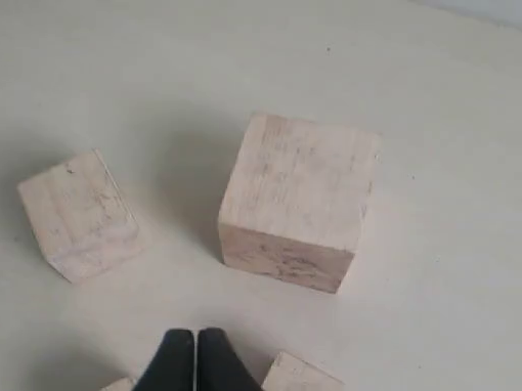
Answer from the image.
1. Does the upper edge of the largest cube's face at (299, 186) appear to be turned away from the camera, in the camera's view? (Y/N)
Y
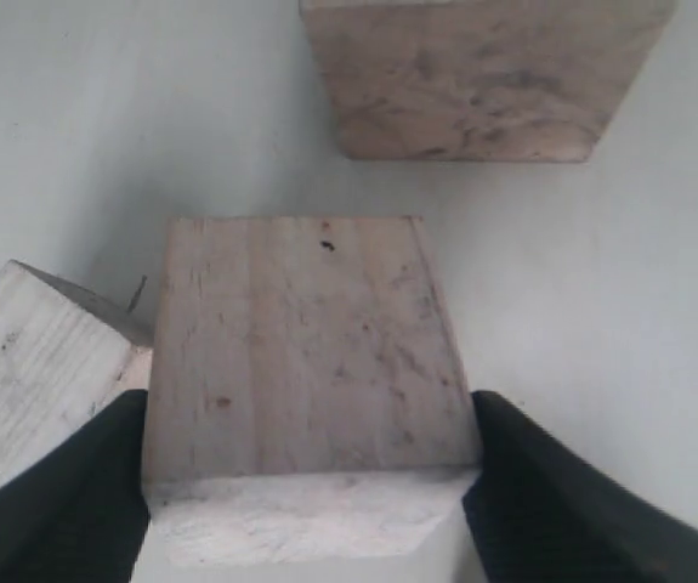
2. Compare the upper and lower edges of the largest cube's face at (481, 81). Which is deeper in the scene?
lower
